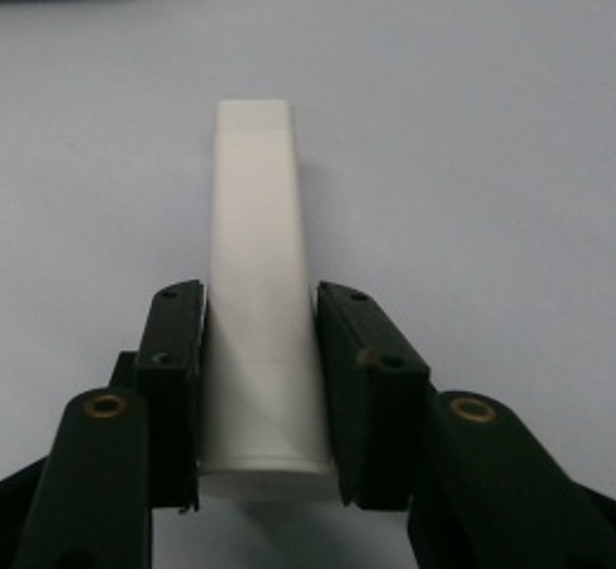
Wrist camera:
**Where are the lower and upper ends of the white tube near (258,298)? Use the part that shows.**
(262,499) and (253,100)

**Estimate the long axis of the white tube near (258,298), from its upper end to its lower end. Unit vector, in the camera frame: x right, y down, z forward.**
x=0.06, y=0.89, z=-0.44

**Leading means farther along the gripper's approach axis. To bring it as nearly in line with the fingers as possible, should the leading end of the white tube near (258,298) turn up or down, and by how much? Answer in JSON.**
{"turn": "down", "degrees": 45}

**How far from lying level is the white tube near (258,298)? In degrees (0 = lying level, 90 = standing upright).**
1 degree

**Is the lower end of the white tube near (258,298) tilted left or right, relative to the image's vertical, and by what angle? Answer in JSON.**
{"direction": "right", "degrees": 1}

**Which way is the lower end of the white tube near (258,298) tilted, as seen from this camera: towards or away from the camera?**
Towards

